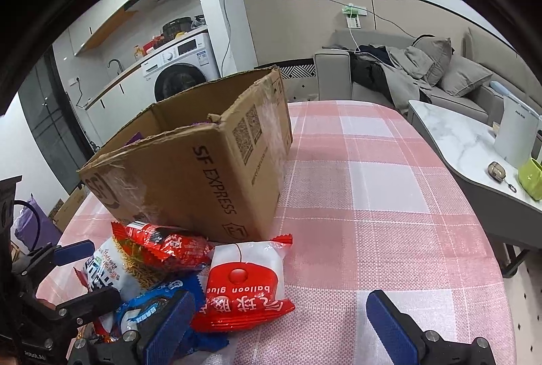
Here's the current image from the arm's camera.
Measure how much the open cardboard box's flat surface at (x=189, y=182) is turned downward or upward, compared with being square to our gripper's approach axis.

40 degrees downward

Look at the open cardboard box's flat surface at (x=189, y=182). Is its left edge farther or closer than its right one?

Farther

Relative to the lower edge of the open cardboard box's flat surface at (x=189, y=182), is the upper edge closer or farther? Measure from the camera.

Closer

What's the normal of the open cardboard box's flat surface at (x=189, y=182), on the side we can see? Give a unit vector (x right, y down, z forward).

(-0.23, 0.64, -0.73)

